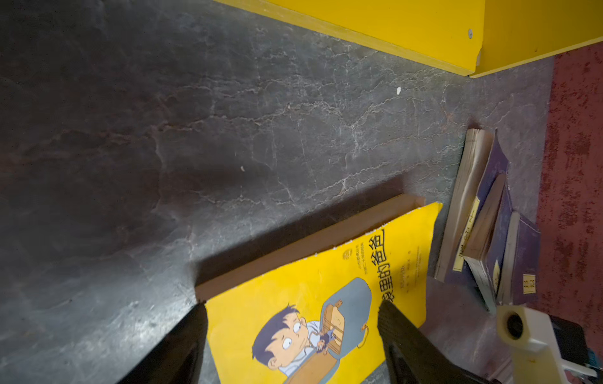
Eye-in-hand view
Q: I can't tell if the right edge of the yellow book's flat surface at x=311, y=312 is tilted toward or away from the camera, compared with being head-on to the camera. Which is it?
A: Away.
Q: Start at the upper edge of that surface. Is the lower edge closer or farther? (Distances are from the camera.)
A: Farther.
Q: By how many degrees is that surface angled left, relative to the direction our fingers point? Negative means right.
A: -29
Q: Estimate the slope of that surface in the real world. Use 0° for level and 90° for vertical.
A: 4°.
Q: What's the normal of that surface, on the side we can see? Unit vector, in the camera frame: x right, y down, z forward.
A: x=0.51, y=0.16, z=-0.84
